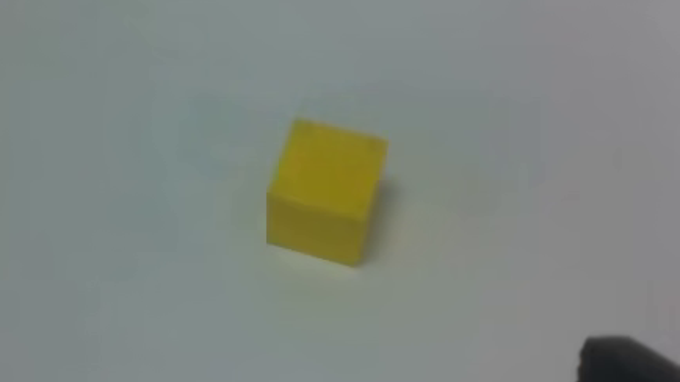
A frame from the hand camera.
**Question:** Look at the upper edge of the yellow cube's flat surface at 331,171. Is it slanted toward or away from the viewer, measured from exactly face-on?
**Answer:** Away from the viewer

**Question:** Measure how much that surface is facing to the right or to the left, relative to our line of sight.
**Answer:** 5 deg to the right

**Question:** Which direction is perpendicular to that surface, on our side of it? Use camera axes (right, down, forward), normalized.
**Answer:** x=0.08, y=-0.57, z=-0.82

